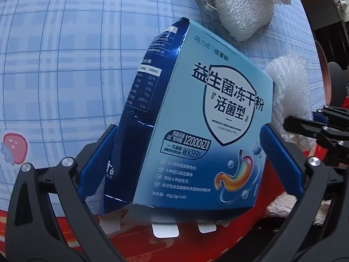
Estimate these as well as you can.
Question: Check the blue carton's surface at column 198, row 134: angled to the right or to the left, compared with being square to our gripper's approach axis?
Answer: right

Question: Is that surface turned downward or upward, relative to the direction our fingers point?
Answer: up

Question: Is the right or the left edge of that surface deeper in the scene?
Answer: right

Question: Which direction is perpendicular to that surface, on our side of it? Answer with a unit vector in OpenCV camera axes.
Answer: [0.43, 0.03, -0.90]

